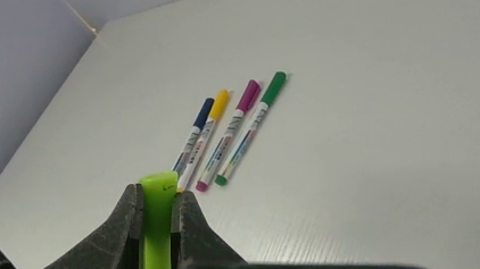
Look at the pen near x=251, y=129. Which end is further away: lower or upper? the upper end
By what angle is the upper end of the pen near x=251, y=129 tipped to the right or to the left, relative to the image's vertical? to the right by 28 degrees
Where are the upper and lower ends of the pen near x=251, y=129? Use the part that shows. x=282, y=72 and x=221, y=186
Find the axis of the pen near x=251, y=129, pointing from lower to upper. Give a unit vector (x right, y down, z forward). (0.44, -0.81, 0.38)
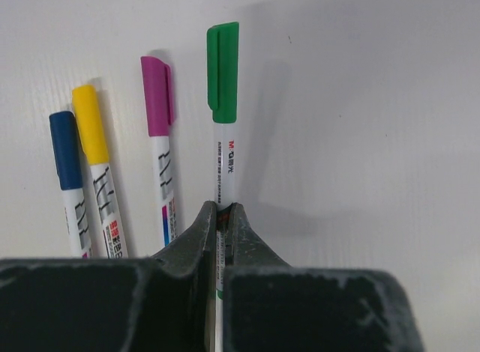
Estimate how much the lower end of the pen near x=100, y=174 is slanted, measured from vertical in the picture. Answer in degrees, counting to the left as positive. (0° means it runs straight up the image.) -12
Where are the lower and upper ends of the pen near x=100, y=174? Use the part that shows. x=118, y=259 and x=81, y=85
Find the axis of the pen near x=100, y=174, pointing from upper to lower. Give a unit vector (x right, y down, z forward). (0.16, 0.98, 0.11)
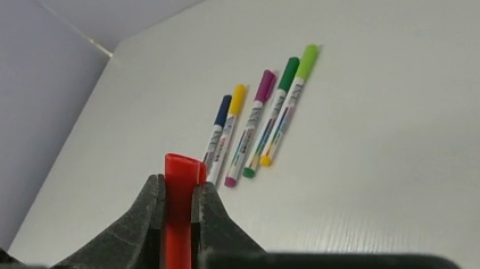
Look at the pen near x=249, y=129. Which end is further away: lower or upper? the upper end
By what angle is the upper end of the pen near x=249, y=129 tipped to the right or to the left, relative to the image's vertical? to the right by 20 degrees
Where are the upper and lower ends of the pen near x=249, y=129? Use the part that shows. x=271, y=71 and x=228, y=187
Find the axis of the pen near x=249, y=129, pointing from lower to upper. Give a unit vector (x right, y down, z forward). (0.32, -0.85, 0.41)
